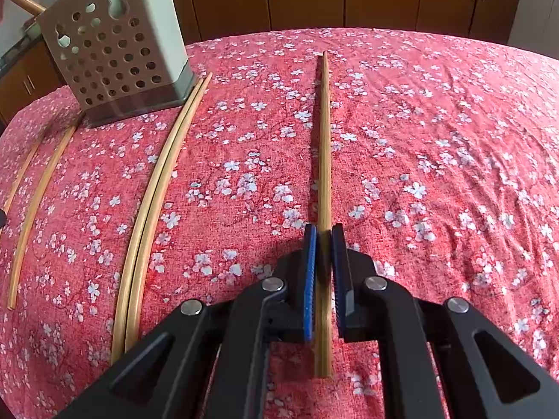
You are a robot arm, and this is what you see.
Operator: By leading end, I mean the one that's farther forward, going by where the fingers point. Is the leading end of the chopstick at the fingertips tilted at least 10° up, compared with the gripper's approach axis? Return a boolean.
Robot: True
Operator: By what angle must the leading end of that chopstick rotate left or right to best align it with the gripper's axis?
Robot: Turn it left by 1°
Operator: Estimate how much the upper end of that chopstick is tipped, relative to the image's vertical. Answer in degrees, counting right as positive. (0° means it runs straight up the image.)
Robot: 1
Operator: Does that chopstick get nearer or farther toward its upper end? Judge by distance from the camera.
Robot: Farther
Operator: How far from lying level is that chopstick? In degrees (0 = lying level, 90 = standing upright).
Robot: 1°
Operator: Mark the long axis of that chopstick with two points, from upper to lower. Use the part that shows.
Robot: column 325, row 51 and column 322, row 377
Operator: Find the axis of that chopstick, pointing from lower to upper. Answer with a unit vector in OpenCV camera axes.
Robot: [0.11, -0.84, 0.53]
